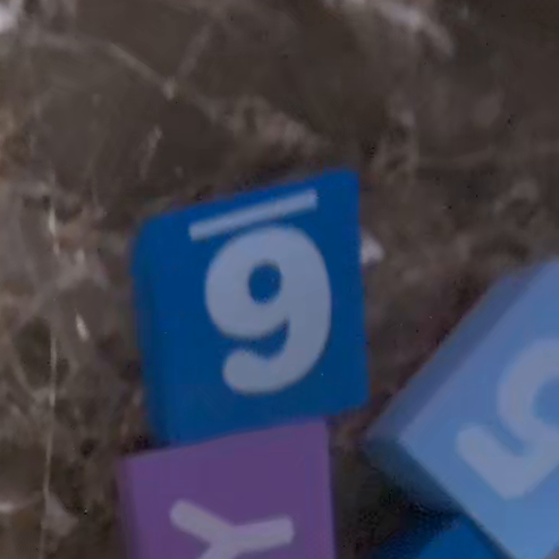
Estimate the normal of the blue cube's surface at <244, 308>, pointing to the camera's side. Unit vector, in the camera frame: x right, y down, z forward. [0.33, -0.13, -0.93]
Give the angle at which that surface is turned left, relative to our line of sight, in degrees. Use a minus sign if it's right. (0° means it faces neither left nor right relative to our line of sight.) -18
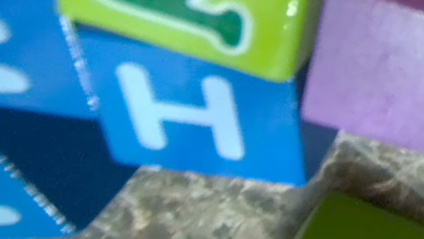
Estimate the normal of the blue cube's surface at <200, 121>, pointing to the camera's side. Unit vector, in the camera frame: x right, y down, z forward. [-0.50, 0.73, -0.46]
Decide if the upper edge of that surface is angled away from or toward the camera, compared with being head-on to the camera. Toward the camera
